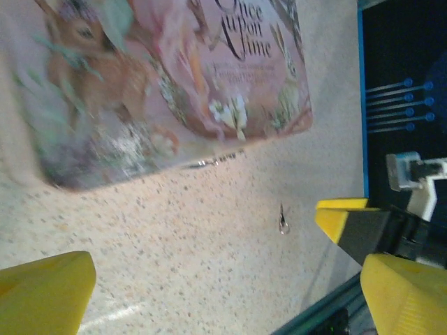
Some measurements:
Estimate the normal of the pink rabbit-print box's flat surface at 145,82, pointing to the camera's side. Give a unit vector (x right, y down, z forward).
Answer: [0.73, -0.04, -0.68]
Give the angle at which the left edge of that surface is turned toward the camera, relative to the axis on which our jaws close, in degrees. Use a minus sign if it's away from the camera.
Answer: 48
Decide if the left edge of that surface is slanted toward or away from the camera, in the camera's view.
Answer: toward
